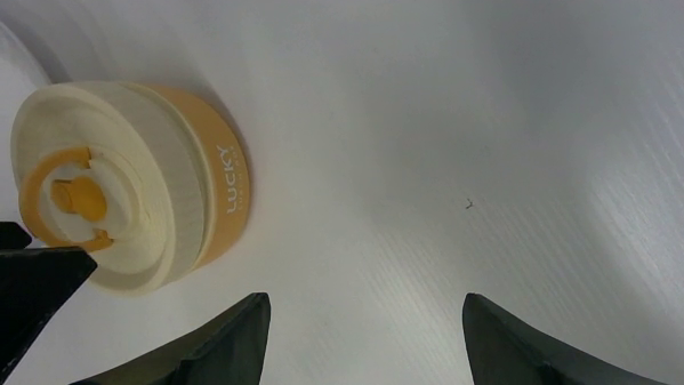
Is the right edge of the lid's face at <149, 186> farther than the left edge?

Nope

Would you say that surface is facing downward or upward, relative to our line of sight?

Downward

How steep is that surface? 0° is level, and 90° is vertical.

6°

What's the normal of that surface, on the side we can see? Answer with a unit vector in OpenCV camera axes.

x=-0.39, y=0.26, z=-0.88

